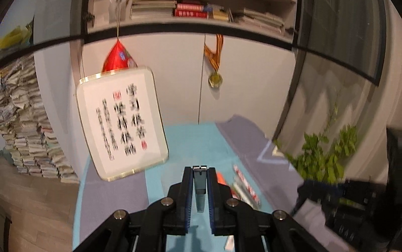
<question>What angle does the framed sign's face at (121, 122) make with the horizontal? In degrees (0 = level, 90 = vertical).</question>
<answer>65°.</answer>
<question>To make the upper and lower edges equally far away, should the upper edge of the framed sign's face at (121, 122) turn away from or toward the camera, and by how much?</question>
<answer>Turn it 3° away from the camera.</answer>
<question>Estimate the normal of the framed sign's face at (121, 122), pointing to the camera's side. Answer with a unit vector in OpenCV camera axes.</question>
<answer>x=0.52, y=0.09, z=-0.85</answer>
